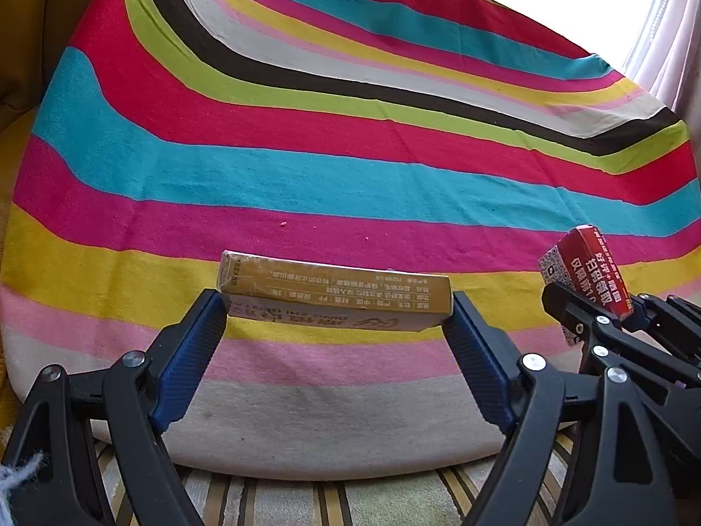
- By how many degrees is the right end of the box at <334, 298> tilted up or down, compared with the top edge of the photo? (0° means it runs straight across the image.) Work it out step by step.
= Ends: right <452, 305>; left <217, 282>
Result: 5° down.
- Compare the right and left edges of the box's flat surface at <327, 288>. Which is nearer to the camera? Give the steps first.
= Normal (right, down, forward): (0.21, -0.37, -0.90)
Result: Left.
